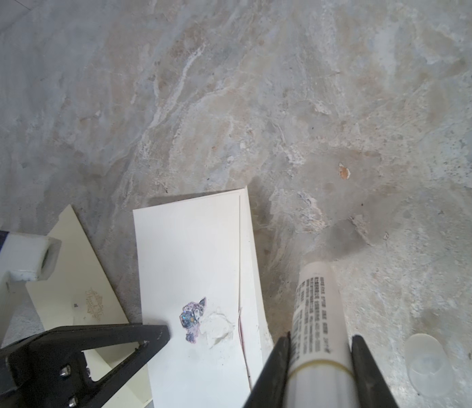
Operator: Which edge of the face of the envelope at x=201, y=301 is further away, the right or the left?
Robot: The left edge
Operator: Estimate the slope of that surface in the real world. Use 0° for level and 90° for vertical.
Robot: 1 deg
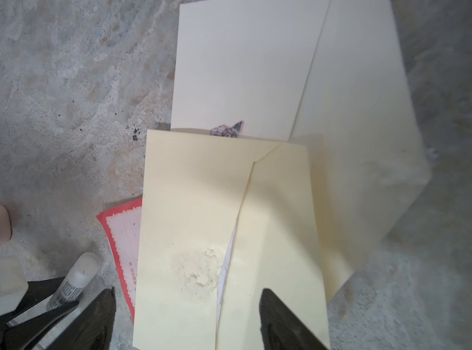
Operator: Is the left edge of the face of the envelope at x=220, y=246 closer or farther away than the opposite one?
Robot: Farther away
